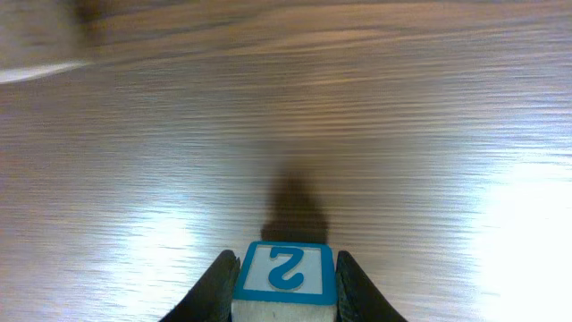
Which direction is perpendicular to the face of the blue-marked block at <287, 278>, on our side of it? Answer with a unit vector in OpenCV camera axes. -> [0.00, -0.92, -0.39]
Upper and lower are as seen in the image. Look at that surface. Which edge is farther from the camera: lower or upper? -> the upper edge
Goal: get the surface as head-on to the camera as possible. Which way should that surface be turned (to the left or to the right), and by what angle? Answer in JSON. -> {"turn": "none", "degrees": 0}
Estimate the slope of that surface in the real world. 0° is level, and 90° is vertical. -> 89°
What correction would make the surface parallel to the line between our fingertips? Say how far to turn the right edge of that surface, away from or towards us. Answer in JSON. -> {"turn": "away", "degrees": 1}
